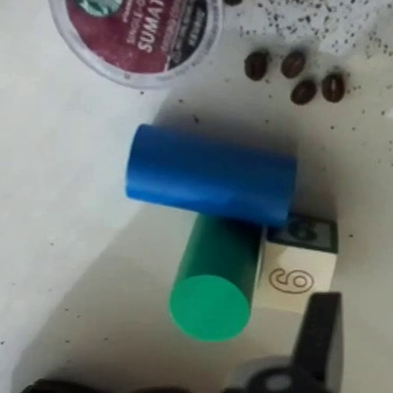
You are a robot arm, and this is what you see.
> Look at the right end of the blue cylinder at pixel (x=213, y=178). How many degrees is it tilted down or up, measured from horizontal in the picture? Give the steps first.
Ends: right (x=292, y=197); left (x=129, y=157)
Result: Down by 14 degrees.
